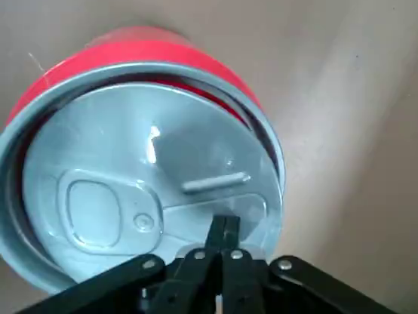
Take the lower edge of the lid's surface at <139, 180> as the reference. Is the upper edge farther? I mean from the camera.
no
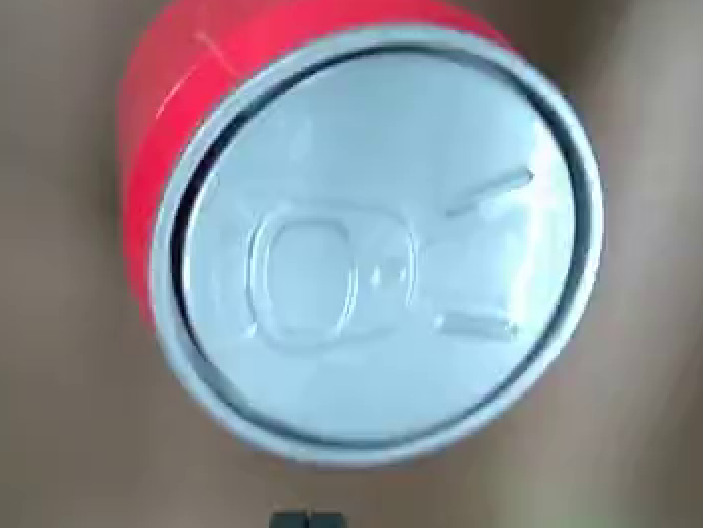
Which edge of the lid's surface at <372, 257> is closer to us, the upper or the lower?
upper
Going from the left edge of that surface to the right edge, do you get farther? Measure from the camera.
yes
